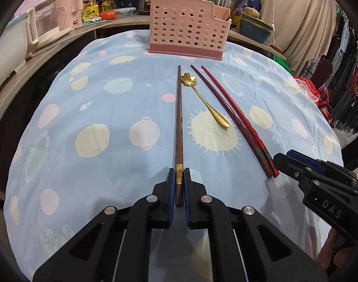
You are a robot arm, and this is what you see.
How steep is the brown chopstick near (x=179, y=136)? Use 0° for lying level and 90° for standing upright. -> 2 degrees
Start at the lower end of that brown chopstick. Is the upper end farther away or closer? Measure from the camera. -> Farther away
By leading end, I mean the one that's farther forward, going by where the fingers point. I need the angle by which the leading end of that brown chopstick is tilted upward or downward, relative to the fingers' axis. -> Upward by 39 degrees
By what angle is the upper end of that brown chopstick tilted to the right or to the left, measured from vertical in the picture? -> 0 degrees
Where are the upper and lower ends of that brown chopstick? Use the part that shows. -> (x=178, y=65) and (x=179, y=206)
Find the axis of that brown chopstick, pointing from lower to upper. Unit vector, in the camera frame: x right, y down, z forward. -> (0.00, -0.83, 0.56)
